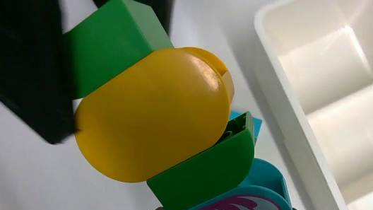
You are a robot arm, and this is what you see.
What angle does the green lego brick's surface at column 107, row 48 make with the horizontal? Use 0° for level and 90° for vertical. 24°
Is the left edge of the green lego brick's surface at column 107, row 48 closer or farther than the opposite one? Farther
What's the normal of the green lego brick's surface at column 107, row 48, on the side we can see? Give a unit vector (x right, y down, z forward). (-0.18, 0.18, -0.97)
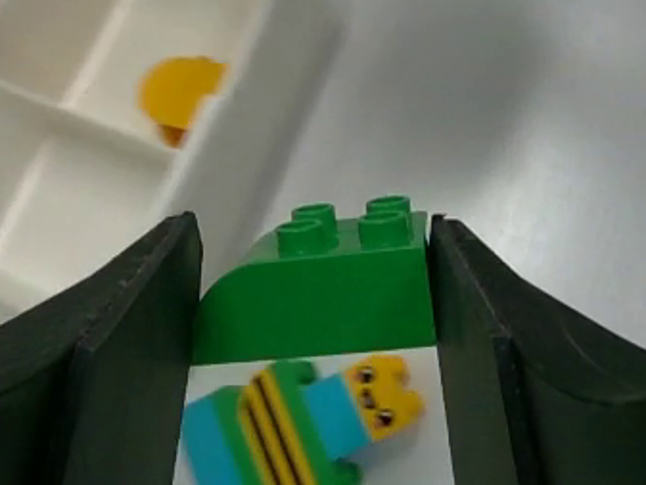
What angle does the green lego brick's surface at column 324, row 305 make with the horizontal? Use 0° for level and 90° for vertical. 22°
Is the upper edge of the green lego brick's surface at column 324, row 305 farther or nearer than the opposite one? Nearer
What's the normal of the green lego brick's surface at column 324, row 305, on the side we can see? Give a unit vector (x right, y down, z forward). (-0.15, 0.20, -0.97)
